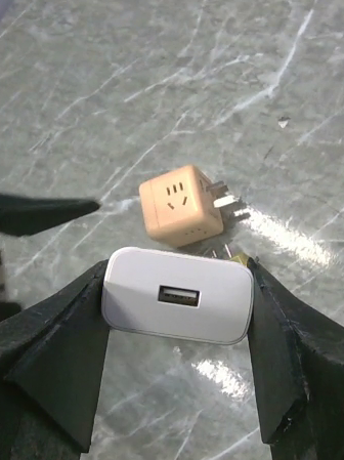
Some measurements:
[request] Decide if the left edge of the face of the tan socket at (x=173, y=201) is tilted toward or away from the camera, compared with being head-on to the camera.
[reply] away from the camera
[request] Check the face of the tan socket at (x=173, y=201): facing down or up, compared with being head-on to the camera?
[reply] up
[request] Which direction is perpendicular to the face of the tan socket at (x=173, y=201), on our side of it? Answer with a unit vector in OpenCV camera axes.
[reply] x=-0.44, y=-0.23, z=-0.87
